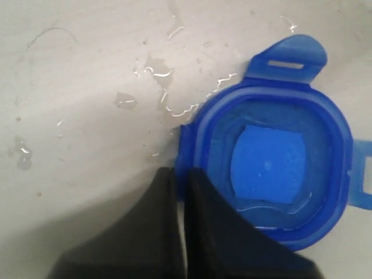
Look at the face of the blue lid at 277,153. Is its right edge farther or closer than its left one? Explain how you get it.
Normal (right, down, forward): x=0.10, y=0.07, z=-0.99
Result: farther
